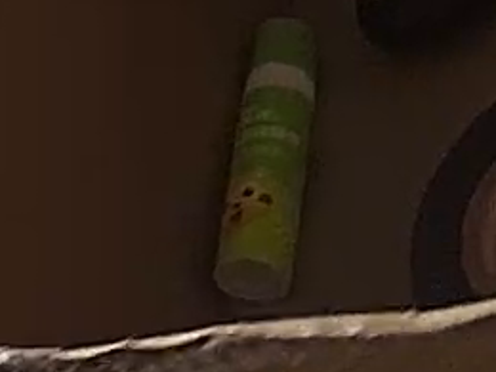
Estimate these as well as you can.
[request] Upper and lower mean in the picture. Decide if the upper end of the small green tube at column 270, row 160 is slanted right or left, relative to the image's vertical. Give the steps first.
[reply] Ends: upper column 289, row 17; lower column 247, row 304
Result: right
